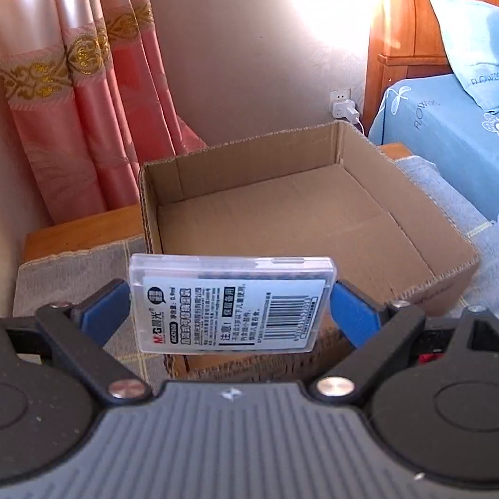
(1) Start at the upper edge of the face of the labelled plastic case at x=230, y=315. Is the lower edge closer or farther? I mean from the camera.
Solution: farther
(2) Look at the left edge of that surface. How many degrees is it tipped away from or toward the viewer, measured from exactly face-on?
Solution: 4 degrees toward the viewer
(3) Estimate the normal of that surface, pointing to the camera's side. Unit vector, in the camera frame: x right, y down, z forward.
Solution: [0.10, 0.43, -0.90]
